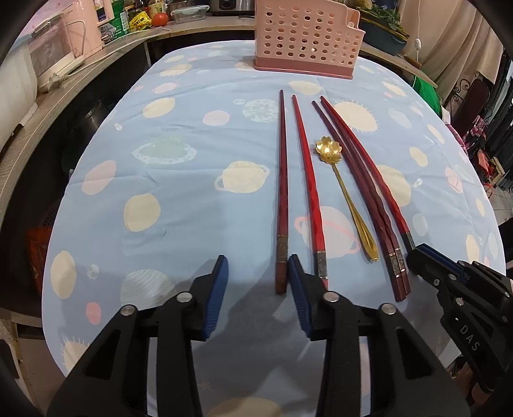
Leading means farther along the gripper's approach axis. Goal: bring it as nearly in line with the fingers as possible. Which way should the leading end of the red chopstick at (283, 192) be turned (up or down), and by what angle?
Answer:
turn it 47 deg down
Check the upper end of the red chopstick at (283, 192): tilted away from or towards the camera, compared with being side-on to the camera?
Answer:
away from the camera
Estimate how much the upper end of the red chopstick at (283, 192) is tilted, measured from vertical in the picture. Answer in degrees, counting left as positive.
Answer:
0
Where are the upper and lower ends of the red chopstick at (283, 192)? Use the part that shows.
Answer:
(281, 89) and (280, 294)
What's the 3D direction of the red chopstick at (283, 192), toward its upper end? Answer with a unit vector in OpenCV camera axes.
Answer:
[0.07, -0.88, 0.46]
